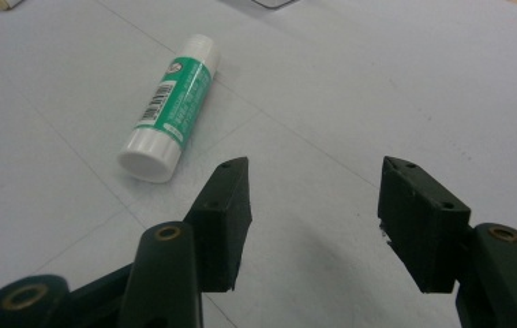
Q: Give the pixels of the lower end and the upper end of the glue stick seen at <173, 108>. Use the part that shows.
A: <137, 178> and <208, 38>
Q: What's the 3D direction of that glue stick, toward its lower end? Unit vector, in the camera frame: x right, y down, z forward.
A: x=-0.18, y=0.80, z=-0.57
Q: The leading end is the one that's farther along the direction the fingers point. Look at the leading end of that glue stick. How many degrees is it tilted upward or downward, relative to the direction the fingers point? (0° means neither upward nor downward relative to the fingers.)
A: 37° upward
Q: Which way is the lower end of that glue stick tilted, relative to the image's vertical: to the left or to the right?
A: to the left
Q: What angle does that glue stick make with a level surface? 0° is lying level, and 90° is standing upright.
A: 1°
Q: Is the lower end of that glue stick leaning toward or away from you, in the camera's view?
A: toward me
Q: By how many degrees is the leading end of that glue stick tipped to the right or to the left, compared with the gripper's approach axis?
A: 9° to the right
